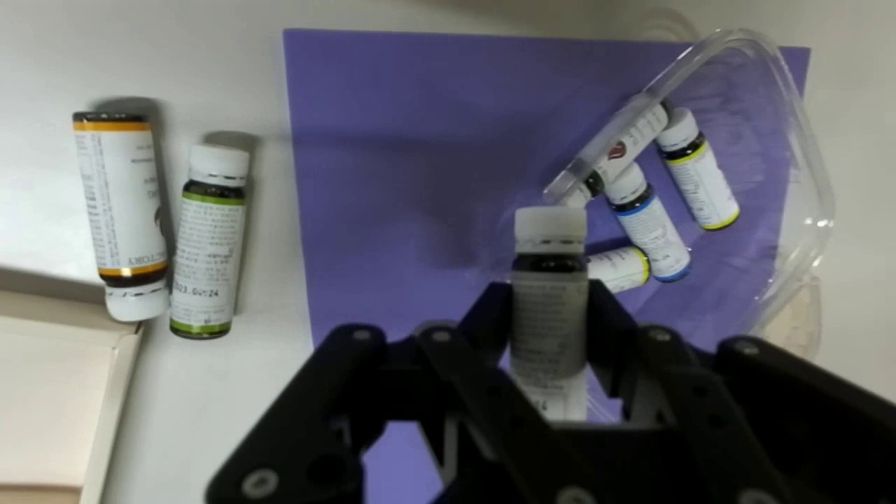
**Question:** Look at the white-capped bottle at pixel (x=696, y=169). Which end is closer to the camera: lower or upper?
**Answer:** Upper.

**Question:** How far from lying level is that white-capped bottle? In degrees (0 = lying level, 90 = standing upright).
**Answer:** 1 degree.

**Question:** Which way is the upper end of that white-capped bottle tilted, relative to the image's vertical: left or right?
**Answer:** Left.

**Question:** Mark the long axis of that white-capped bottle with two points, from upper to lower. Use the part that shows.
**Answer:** (x=668, y=112) and (x=724, y=227)

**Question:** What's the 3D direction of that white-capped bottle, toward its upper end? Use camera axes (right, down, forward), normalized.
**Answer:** x=-0.58, y=-0.70, z=-0.42

